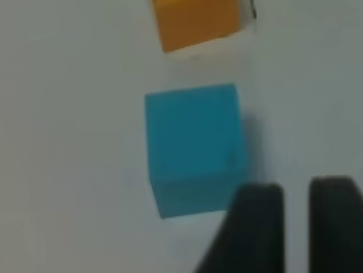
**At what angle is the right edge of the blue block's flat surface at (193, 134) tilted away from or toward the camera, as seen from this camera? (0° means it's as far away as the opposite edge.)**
toward by 6°

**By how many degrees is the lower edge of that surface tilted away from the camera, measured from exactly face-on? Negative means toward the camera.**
-26

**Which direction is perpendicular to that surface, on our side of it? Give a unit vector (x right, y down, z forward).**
x=-0.11, y=-0.44, z=-0.89

